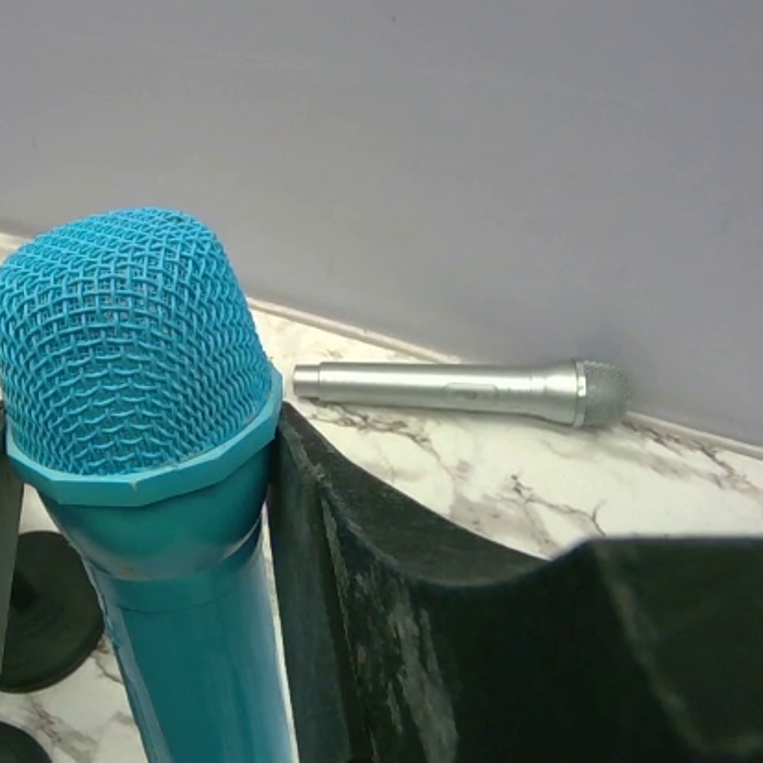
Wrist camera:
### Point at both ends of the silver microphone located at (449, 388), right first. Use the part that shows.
(629, 398) and (292, 380)

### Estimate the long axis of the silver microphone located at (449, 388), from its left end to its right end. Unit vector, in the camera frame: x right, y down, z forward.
(1.00, 0.05, -0.08)

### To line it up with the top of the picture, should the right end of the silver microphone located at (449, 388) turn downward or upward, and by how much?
turn it 3 degrees up

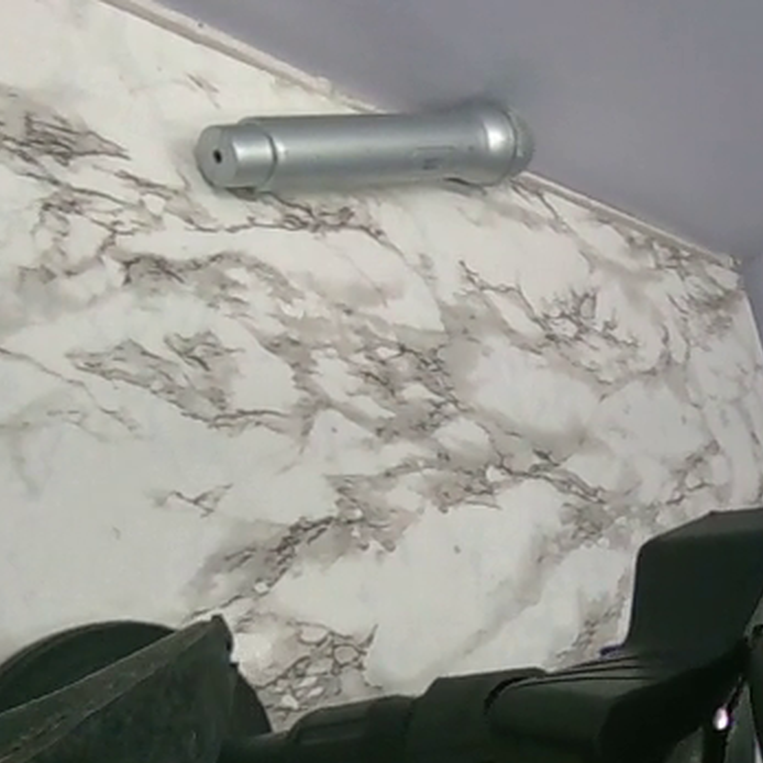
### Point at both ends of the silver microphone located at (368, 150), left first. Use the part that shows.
(197, 161) and (533, 139)

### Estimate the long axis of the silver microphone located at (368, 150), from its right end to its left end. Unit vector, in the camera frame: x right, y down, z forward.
(-0.67, 0.25, -0.70)

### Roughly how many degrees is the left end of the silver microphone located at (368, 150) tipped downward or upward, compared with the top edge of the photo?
4 degrees down

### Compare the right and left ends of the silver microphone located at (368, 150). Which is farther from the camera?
right

